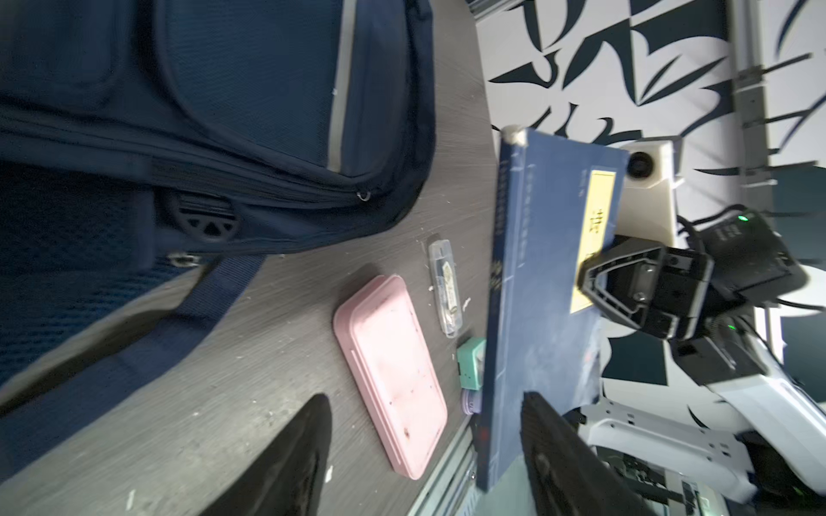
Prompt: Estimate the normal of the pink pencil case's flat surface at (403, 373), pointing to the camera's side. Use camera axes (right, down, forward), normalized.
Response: x=0.81, y=-0.08, z=-0.58

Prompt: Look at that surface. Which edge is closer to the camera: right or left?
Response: the left edge

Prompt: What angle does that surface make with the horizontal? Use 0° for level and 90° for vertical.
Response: 1°

